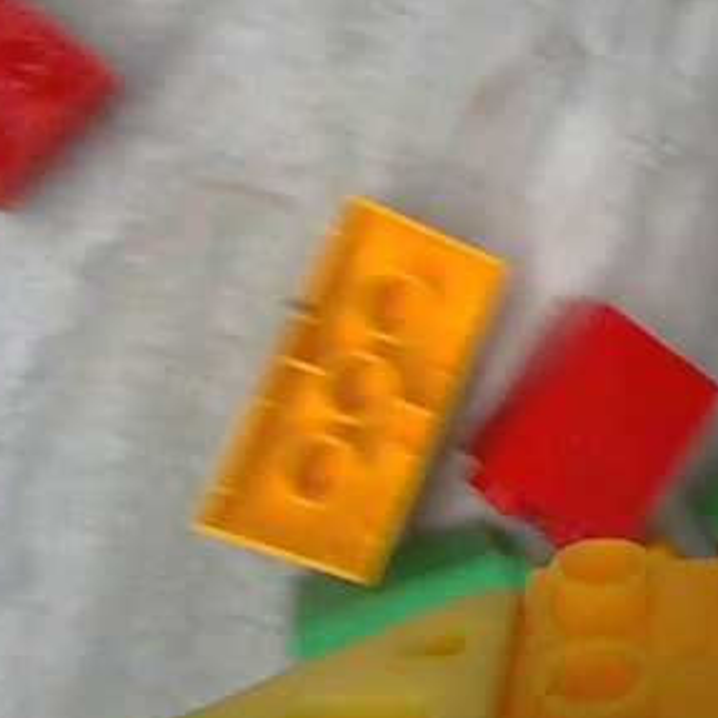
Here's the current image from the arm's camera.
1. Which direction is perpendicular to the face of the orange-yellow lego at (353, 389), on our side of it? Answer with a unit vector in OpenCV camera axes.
(0.03, 0.05, -1.00)
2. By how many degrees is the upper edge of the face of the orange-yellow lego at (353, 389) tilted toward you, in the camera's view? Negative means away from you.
5
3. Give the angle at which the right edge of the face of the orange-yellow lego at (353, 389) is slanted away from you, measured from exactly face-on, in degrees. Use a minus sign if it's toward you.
1
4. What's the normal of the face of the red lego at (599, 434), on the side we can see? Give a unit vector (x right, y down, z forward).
(0.05, 0.08, -1.00)
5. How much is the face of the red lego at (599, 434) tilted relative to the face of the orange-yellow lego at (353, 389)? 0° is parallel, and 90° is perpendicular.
2 degrees
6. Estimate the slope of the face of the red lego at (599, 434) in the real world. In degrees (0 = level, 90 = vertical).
1 degree
